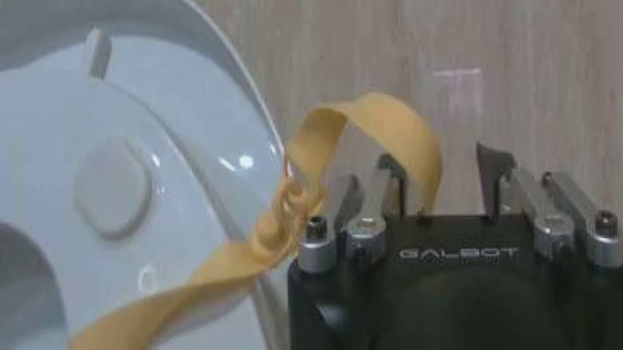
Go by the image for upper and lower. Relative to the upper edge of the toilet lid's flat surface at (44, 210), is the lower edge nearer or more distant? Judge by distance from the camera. nearer
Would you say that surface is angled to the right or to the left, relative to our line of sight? to the left
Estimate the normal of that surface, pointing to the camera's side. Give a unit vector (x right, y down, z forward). x=-0.31, y=-0.27, z=-0.91
